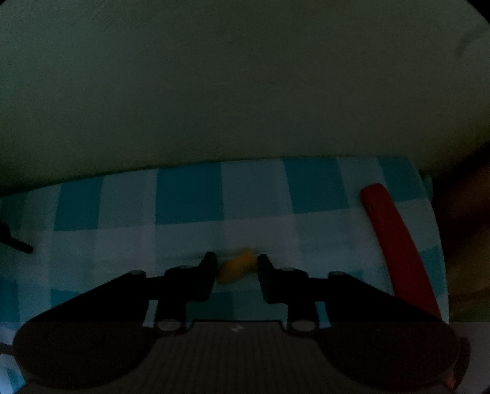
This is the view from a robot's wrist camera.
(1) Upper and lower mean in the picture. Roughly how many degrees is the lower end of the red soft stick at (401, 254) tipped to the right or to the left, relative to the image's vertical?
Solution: 21° to the right
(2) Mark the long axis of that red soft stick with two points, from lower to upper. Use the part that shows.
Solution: (424, 326) and (368, 184)
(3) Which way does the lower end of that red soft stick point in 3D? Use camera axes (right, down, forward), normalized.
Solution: x=0.36, y=0.86, z=-0.35
